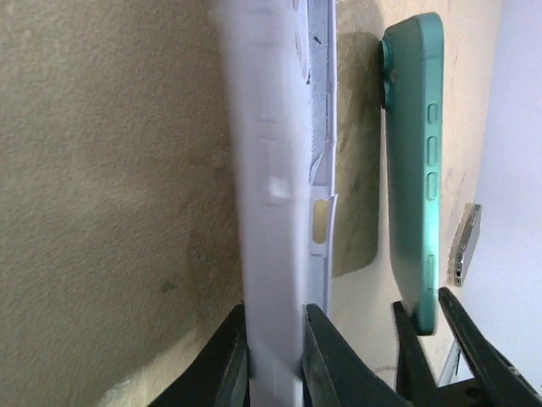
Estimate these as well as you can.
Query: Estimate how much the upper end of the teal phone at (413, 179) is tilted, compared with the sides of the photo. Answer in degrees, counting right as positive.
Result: -2
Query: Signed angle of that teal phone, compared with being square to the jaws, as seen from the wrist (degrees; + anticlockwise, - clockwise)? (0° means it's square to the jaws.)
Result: 5
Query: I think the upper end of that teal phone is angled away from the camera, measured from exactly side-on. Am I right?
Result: Nope
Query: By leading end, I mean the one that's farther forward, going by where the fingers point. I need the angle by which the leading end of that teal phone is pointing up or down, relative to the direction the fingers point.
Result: Up by 74 deg
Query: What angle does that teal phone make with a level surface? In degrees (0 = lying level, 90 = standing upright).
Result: 7 deg
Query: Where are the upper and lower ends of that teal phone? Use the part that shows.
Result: (405, 18) and (419, 334)
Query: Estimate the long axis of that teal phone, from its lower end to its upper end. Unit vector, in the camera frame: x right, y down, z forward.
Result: (-0.11, -0.98, -0.16)
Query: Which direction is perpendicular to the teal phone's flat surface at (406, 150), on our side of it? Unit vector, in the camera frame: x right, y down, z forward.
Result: (-1.00, 0.10, 0.01)
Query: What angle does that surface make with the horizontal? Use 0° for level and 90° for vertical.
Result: 40 deg
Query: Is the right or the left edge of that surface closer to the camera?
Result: The right edge
